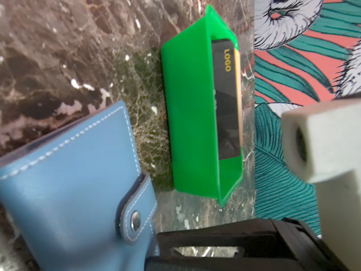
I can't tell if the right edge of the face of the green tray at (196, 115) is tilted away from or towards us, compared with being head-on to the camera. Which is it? towards us
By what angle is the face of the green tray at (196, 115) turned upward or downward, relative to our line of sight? 3 degrees downward
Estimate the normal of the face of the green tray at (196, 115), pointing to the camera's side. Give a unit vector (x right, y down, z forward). x=-0.58, y=0.11, z=-0.81
